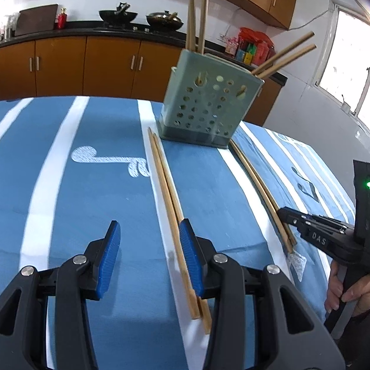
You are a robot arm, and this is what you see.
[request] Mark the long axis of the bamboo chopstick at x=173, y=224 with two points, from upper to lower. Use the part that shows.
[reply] x=149, y=128 and x=194, y=319
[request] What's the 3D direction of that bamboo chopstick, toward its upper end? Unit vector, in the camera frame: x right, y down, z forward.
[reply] [-0.26, -0.77, 0.58]
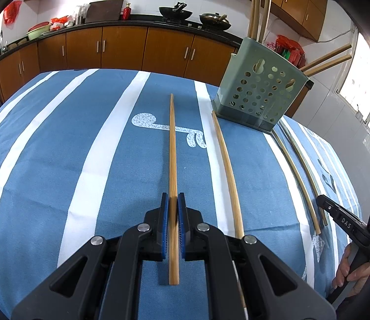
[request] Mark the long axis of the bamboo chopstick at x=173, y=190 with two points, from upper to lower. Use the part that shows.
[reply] x=172, y=93 and x=174, y=284
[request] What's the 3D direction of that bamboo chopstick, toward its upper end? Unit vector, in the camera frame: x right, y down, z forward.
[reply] [-0.06, -0.76, 0.64]
